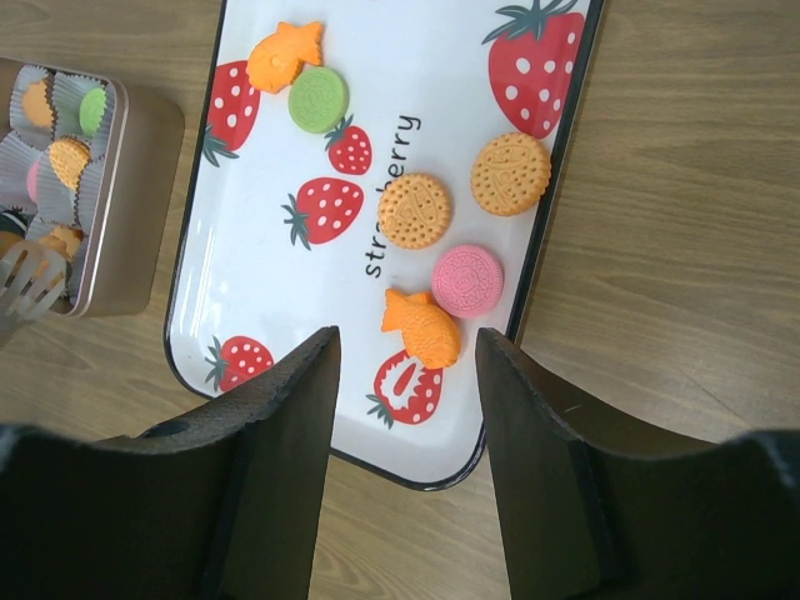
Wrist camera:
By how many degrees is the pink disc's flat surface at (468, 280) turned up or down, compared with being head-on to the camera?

up by 2 deg

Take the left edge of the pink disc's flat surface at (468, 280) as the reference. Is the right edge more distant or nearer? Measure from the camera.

nearer

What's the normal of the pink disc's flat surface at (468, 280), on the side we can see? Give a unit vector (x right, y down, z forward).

(-0.43, 0.00, -0.90)

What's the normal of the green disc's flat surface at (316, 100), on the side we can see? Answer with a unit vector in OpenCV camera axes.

(-0.38, 0.09, -0.92)

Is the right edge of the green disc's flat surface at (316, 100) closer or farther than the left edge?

closer

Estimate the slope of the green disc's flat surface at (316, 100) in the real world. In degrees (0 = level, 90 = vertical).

3 deg

